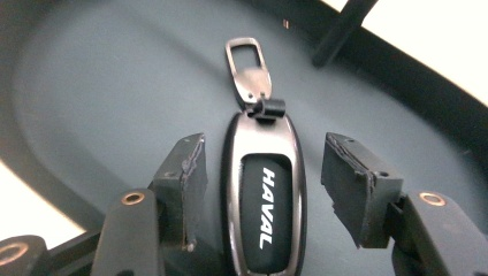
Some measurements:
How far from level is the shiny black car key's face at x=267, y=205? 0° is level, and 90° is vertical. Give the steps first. Normal (right, down, forward): (0.06, -0.28, -0.96)
Up: (0.09, -0.26, -0.96)
Result: 2°.
